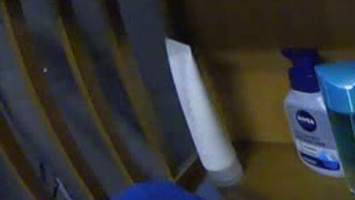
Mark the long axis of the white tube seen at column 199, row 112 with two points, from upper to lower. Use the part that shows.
column 174, row 37 and column 230, row 185
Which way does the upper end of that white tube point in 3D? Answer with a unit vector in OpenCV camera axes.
(-0.31, -0.86, -0.40)
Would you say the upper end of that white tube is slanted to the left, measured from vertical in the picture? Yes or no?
yes
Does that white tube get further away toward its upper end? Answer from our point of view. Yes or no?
no
